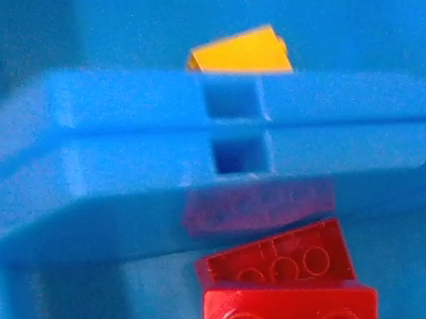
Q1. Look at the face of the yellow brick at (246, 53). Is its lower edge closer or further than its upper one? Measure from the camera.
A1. Closer.

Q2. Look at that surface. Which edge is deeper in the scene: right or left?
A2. The right edge.

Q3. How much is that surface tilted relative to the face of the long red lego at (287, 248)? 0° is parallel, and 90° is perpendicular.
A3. 2 degrees.

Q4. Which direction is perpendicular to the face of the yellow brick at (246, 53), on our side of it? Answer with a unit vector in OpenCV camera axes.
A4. [0.22, -0.33, -0.92]

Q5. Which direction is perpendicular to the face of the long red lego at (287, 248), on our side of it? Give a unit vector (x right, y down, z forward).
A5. [0.18, -0.31, -0.93]

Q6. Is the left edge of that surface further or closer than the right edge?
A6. Closer.

